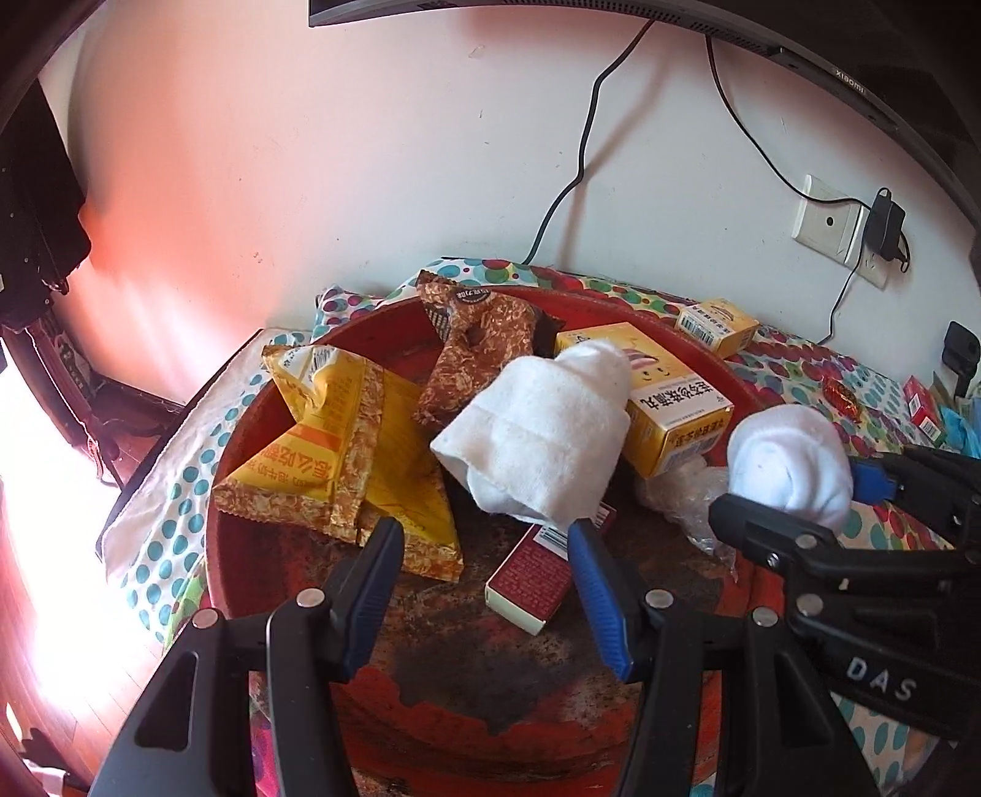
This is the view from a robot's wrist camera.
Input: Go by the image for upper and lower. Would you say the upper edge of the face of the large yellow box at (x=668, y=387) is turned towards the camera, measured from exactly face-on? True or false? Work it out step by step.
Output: Normal (right, down, forward): x=0.00, y=-0.79, z=-0.62
Result: false
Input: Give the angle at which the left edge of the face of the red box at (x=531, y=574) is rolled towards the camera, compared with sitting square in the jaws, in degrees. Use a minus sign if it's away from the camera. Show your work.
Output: Normal (right, down, forward): x=0.03, y=-0.69, z=-0.73
Line between the fingertips: x=1.00, y=0.01, z=0.03
Result: 0
